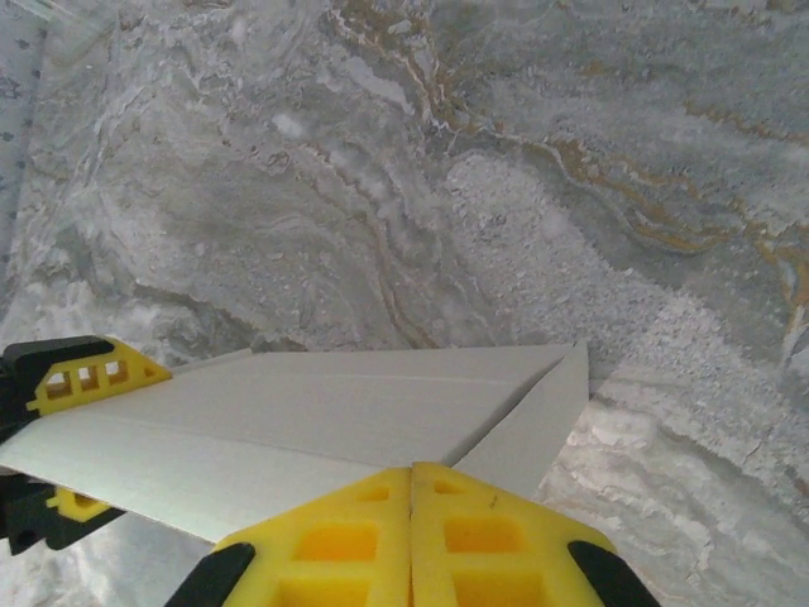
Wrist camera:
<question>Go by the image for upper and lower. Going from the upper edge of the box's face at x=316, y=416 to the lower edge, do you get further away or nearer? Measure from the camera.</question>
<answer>nearer</answer>
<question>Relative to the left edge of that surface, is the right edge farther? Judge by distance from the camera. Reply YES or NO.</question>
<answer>NO</answer>
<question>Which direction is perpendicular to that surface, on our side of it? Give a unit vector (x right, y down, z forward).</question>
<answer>x=-0.13, y=-0.99, z=-0.10</answer>
